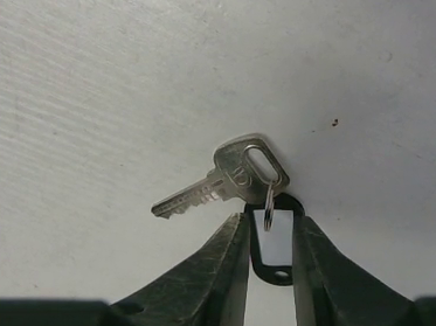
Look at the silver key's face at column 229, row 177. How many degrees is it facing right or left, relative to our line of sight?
12° left
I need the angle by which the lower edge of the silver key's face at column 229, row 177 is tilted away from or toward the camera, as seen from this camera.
38° away
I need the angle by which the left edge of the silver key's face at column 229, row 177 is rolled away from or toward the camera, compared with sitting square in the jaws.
5° away
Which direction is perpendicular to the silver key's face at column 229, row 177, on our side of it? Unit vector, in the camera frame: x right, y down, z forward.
[-0.19, 0.59, -0.79]
